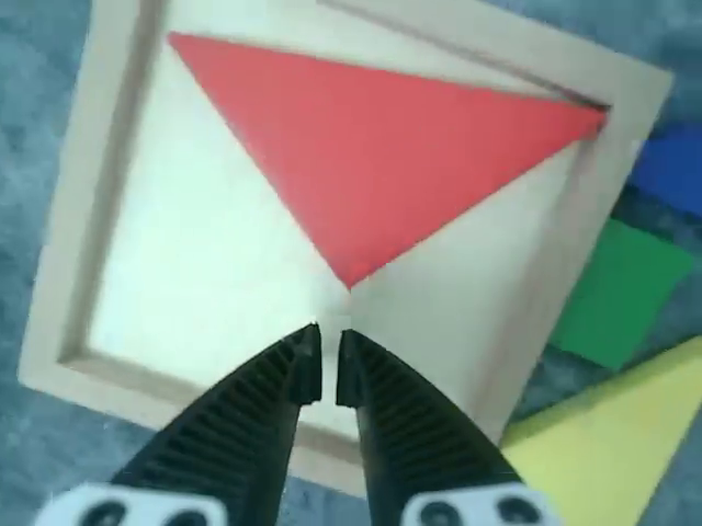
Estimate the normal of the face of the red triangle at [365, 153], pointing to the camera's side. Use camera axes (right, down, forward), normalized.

x=-0.03, y=0.25, z=-0.97

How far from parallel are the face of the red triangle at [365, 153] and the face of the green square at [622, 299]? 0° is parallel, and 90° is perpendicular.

3 degrees

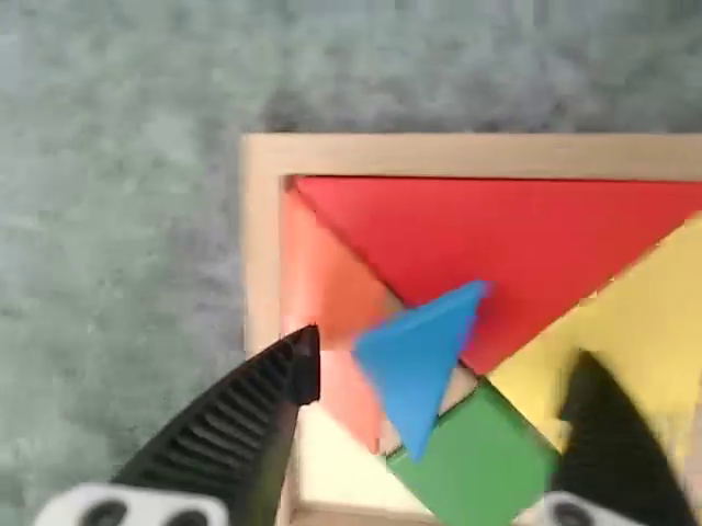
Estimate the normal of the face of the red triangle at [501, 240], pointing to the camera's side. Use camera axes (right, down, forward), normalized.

x=-0.18, y=0.25, z=-0.95

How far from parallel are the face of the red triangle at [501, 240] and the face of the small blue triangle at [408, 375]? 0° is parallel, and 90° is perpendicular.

7 degrees

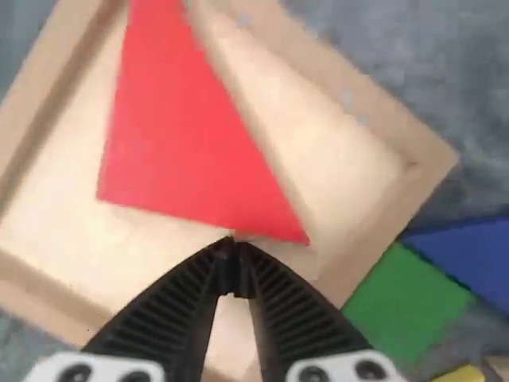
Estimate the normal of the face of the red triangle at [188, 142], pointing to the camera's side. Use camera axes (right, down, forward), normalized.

x=0.09, y=0.16, z=-0.98

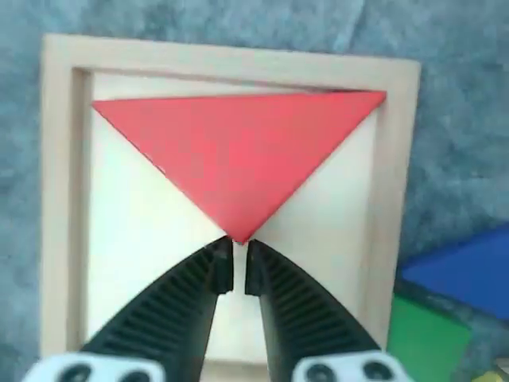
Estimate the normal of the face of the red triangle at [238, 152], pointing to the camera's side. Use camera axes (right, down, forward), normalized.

x=-0.01, y=0.10, z=-0.99

